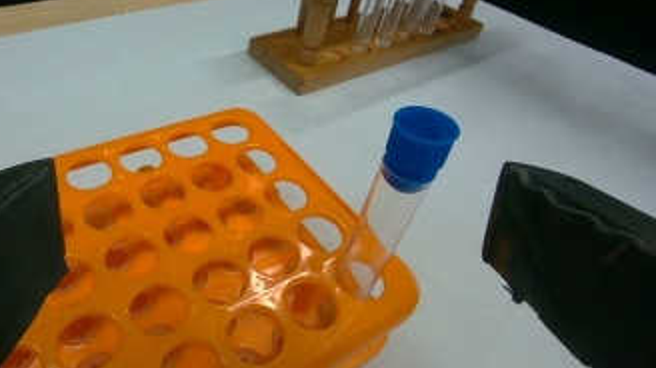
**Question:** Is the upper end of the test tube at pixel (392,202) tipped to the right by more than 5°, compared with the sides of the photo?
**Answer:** Yes.

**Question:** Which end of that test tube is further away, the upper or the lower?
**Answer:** Lower.

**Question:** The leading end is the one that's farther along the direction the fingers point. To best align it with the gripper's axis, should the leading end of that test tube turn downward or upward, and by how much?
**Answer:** Turn it 65° up.

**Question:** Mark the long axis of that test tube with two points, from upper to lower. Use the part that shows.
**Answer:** (435,109) and (349,293)

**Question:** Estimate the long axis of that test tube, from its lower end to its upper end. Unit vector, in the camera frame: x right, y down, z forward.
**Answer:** (0.21, -0.70, -0.69)

